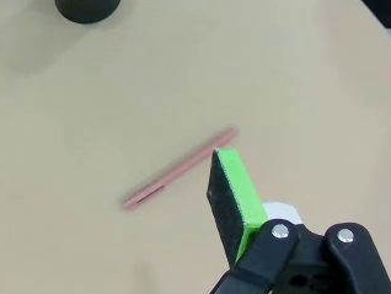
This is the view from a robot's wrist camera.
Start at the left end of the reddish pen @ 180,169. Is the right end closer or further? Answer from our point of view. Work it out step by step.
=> Ends: right 235,129; left 124,207
Axis, left to right (right, down, forward): x=0.80, y=-0.57, z=0.21
Result: Further
